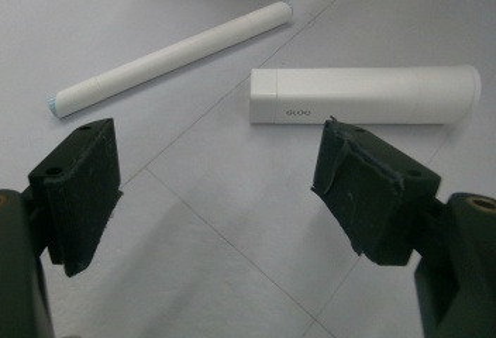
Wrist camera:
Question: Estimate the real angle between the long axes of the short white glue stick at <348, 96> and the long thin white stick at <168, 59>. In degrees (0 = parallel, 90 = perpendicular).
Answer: 31 deg

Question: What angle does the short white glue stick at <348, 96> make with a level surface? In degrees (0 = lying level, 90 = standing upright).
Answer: 1 deg

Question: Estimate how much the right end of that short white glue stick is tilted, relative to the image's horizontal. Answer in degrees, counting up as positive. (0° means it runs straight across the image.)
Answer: 0

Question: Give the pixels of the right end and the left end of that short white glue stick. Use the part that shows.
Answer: <480, 95> and <249, 96>

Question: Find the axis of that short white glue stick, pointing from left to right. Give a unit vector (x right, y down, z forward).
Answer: x=1.00, y=0.03, z=-0.02

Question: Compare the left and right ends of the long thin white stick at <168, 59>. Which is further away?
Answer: Right

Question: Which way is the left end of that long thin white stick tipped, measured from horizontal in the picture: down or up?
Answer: Down

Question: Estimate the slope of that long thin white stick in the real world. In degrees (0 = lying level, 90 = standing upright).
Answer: 0 deg

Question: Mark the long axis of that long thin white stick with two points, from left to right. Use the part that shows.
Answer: <50, 108> and <291, 9>

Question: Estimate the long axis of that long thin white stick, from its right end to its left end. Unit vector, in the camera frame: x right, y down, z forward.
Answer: x=-0.87, y=0.42, z=-0.25

